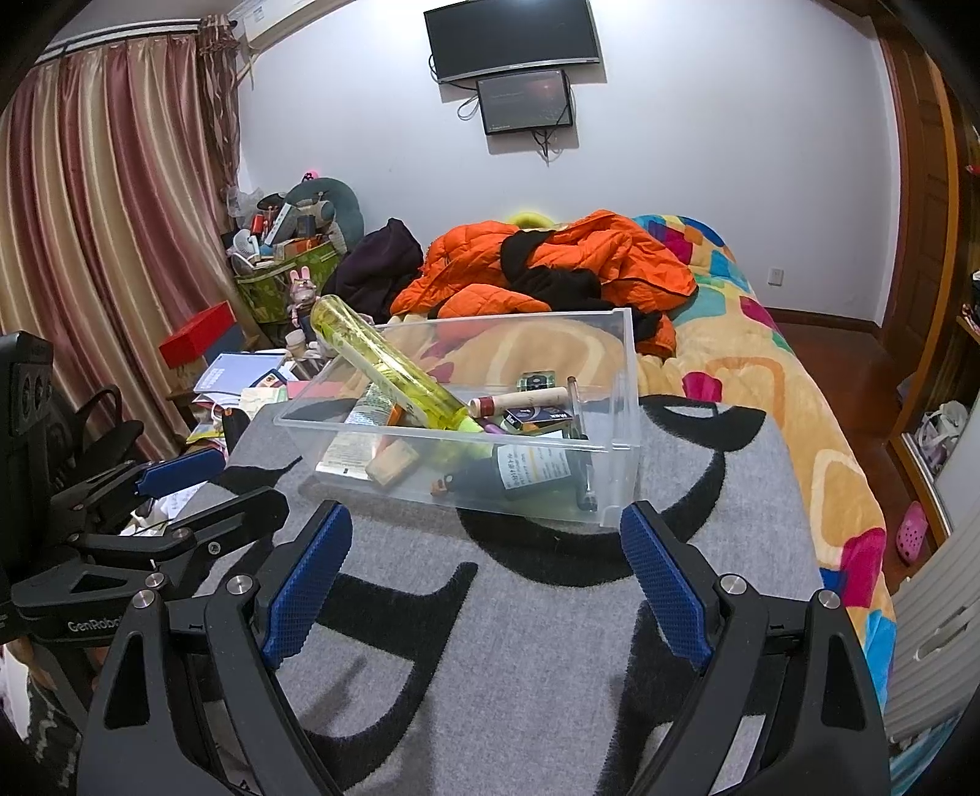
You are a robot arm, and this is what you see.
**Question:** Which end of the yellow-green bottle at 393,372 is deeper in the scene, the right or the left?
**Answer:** The left end.

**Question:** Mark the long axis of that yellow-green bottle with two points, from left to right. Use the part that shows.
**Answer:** 314,303 and 475,439

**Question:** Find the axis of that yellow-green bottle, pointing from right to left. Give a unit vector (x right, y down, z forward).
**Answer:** x=-0.76, y=-0.59, z=0.26

